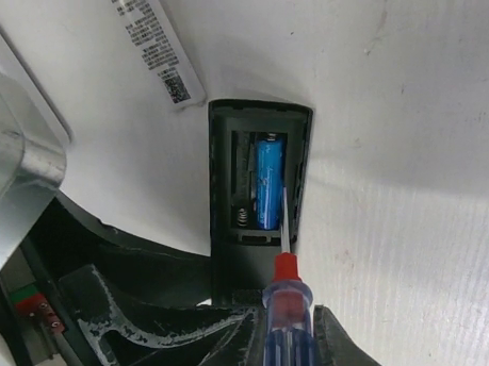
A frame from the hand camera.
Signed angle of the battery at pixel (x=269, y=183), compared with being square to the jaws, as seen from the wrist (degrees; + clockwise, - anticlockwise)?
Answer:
3
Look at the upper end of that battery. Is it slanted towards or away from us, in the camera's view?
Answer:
Towards.
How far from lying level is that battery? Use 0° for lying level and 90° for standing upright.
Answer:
5°.
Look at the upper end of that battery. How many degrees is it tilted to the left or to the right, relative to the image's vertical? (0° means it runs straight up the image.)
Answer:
1° right.
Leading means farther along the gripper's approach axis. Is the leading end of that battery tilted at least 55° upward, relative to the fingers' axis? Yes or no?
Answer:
Yes.
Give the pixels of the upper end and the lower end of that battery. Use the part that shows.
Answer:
(x=270, y=135) and (x=268, y=229)
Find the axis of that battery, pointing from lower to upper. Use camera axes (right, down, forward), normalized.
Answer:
(0.00, -0.92, -0.40)
